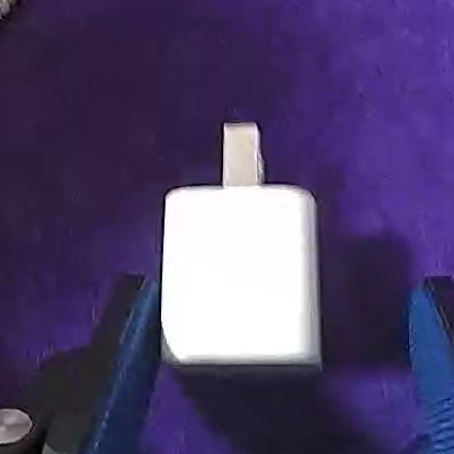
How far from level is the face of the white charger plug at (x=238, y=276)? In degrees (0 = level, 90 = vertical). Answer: 1 deg
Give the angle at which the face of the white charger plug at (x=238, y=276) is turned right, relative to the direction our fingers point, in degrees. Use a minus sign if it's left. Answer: -4
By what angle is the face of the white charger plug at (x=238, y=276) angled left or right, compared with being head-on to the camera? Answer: 6 deg left
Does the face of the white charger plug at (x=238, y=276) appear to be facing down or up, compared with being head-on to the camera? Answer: up
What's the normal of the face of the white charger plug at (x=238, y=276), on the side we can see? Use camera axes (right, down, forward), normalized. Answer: x=-0.12, y=-0.31, z=-0.94
